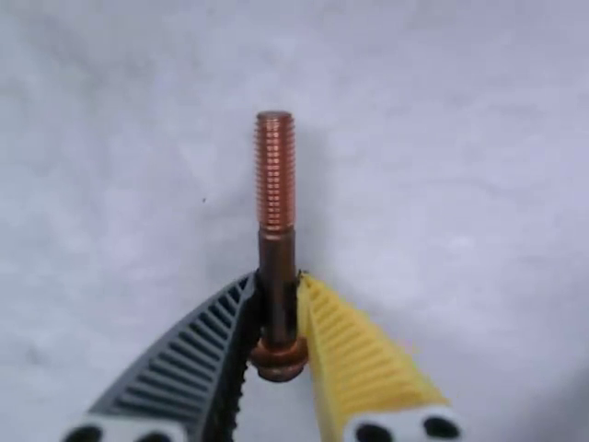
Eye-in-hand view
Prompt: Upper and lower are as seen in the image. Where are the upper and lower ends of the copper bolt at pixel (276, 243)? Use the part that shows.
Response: (272, 110) and (281, 381)

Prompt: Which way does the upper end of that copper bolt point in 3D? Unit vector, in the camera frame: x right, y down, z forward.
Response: x=-0.01, y=-0.92, z=-0.38

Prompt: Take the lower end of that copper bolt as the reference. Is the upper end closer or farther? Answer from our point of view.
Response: Closer

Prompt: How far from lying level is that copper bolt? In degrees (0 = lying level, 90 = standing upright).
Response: 1 degree

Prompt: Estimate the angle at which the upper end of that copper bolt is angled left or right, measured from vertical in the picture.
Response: Left by 2 degrees

